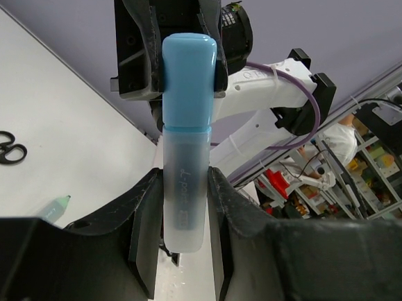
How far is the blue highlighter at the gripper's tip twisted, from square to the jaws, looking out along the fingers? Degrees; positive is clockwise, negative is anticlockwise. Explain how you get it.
Ends: upper (190, 33); lower (183, 252)
Axis, lower to upper (right, down, forward): x=0.05, y=-0.88, z=-0.48
Fingers: x=-0.02, y=-0.80, z=0.61
Result: 3
